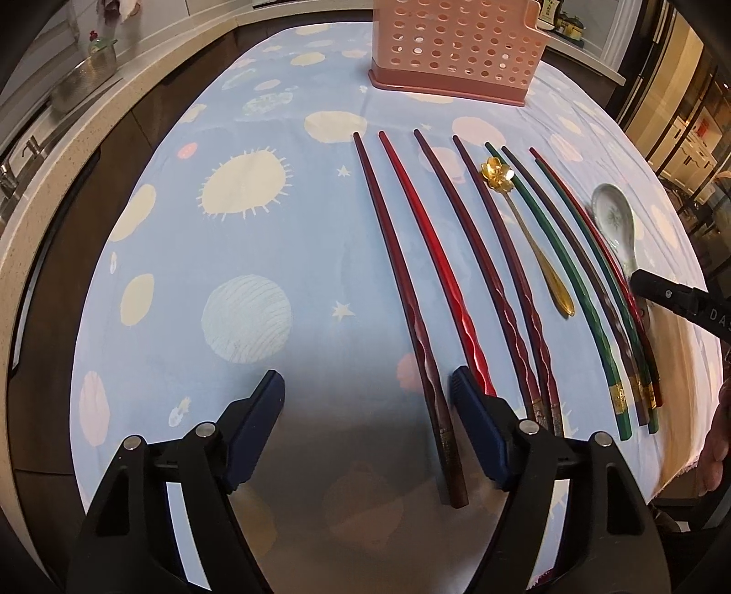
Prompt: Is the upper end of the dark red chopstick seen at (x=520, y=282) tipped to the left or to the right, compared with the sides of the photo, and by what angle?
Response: To the left by 19°

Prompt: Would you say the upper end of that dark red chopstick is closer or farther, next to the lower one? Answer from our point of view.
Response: Farther

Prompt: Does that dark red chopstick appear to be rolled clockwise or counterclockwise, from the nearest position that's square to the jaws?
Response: Counterclockwise

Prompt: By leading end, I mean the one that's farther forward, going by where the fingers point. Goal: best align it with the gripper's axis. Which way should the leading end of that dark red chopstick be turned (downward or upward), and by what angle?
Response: Turn it downward by 51°

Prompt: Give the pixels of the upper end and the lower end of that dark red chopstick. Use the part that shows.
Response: (x=454, y=135) and (x=555, y=438)

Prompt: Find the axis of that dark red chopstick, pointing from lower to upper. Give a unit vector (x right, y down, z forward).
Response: [-0.12, -0.91, 0.39]

